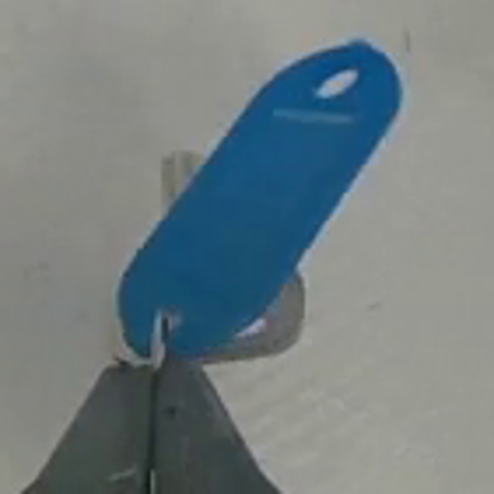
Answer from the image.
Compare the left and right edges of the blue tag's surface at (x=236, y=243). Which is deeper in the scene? The left edge
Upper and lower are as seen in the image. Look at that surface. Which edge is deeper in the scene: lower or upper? The upper edge
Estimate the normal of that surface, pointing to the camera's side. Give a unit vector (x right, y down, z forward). (-0.28, -0.51, -0.82)
